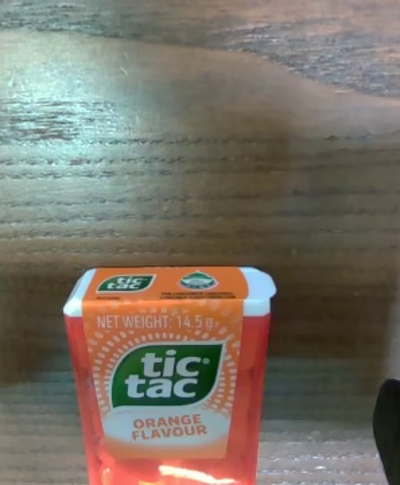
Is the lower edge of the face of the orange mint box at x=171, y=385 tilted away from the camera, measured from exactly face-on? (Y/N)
Y
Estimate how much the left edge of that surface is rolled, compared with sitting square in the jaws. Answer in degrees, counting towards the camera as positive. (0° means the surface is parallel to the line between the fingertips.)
3
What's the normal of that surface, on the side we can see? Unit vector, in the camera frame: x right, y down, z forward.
[0.04, 0.33, -0.94]
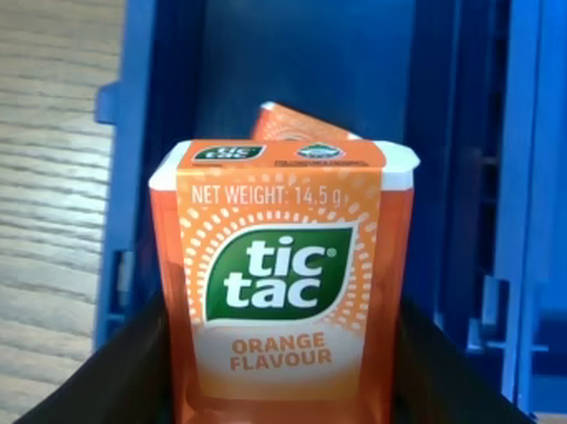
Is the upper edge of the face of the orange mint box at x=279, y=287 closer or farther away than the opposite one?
closer
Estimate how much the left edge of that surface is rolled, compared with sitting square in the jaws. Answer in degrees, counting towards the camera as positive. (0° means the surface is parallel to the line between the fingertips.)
2
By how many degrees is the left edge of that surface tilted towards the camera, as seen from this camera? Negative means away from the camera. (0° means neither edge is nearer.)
-1
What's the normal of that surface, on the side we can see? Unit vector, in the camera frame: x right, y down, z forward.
[-0.01, 0.36, -0.93]
